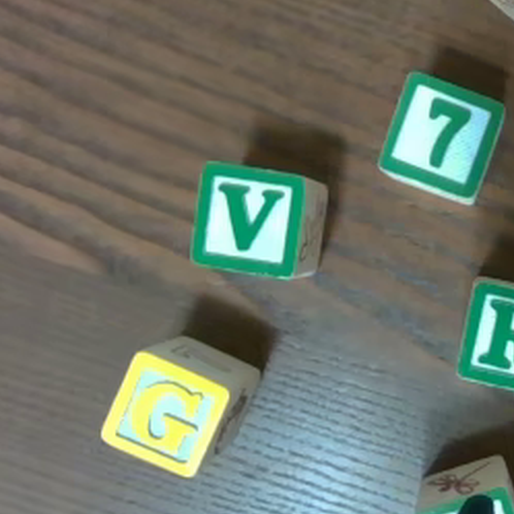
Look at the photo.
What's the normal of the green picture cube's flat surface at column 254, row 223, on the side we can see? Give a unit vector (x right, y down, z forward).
(-0.29, 0.01, -0.96)

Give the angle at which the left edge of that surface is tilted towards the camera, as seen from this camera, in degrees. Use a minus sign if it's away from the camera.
-17

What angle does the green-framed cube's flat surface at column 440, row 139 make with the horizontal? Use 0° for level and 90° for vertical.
0 degrees

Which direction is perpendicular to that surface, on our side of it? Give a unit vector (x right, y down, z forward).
(-0.30, 0.02, -0.95)

